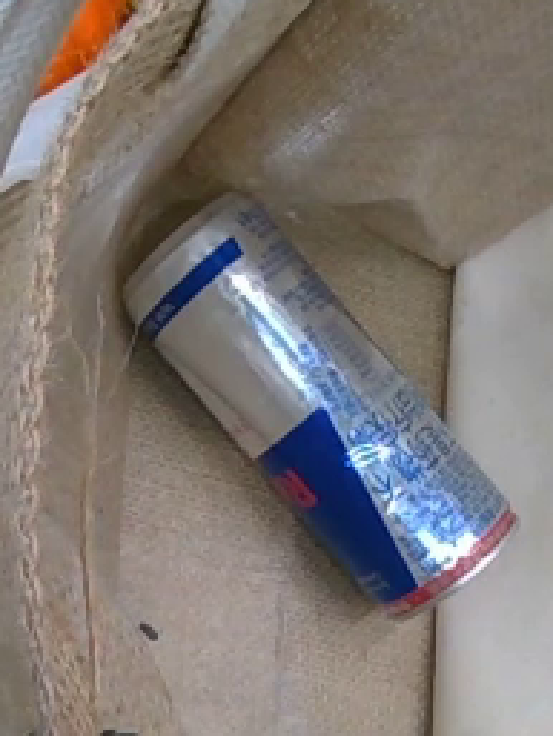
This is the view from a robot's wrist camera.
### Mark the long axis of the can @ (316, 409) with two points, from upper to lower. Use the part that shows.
(171, 235) and (461, 584)

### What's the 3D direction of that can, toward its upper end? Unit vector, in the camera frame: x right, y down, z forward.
(-0.64, -0.76, 0.00)

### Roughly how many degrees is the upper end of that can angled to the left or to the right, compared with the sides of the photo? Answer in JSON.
{"direction": "left", "degrees": 40}

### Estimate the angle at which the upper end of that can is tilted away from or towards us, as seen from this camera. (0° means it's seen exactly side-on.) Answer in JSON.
{"direction": "towards", "degrees": 3}

